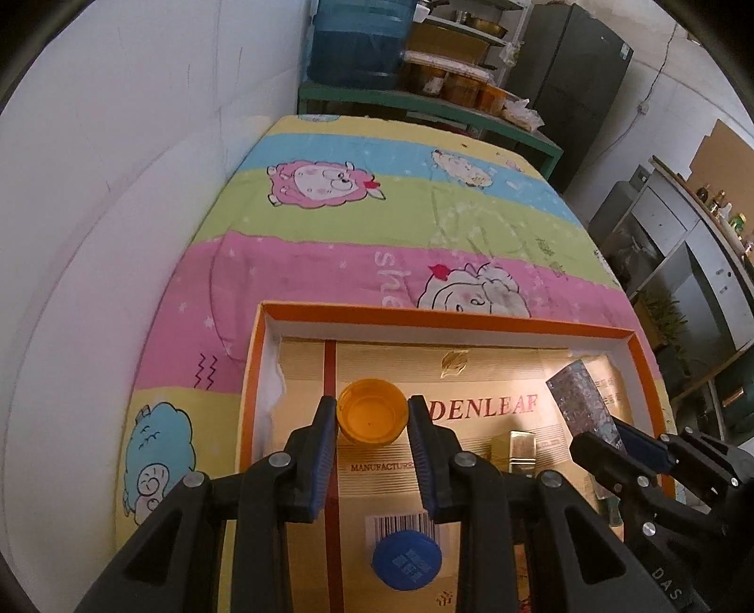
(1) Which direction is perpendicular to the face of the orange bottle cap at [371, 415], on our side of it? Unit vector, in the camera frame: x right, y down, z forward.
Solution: x=0.07, y=-0.43, z=-0.90
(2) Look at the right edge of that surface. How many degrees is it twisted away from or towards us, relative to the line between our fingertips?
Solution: Away by 3°.
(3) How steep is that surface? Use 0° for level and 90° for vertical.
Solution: 13°.
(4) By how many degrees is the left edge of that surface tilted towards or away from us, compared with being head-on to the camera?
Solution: Towards by 3°.
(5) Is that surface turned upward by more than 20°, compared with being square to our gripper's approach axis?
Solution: Yes.
